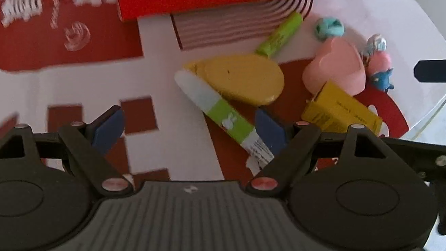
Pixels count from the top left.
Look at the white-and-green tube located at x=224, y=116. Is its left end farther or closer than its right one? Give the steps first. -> Ends: left x=179, y=70; right x=270, y=160
Axis, right to left (right, down, forward): x=-0.70, y=-0.70, z=0.16
Result: farther
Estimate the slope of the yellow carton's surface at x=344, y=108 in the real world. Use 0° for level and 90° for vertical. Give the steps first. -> Normal (right, down, forward): x=0.16, y=-0.37, z=-0.91
Up: x=0.16, y=-0.37, z=-0.92
Result: 0 degrees
